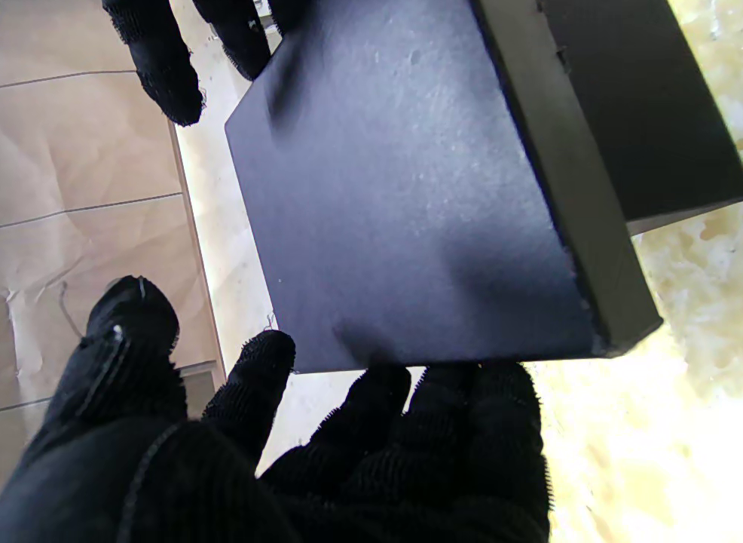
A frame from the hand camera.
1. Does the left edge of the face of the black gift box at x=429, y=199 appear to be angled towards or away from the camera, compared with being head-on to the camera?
away from the camera
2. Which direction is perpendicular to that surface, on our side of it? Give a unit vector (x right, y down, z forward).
x=-0.69, y=0.18, z=-0.70
